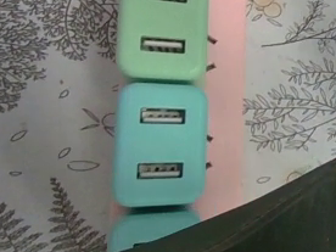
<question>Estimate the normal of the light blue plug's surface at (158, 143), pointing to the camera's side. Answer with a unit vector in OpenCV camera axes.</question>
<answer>x=0.03, y=-0.10, z=-0.99</answer>
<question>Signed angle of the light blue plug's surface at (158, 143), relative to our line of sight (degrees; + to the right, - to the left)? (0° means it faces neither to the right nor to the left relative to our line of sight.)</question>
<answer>1</answer>
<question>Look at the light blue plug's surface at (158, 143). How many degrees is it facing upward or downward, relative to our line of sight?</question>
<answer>4° upward</answer>
